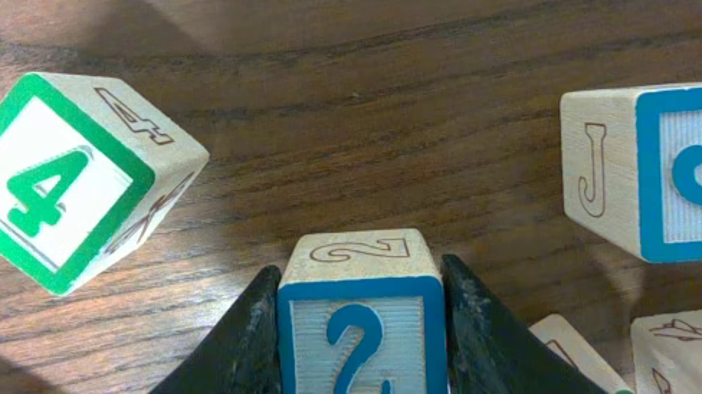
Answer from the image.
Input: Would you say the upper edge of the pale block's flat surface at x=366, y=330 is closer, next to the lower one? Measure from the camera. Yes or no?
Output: Yes
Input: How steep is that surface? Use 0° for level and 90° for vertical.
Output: 3 deg
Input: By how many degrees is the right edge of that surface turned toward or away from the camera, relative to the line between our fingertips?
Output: 1 deg toward
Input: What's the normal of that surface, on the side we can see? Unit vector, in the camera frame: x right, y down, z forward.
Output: [-0.02, 0.14, -0.99]
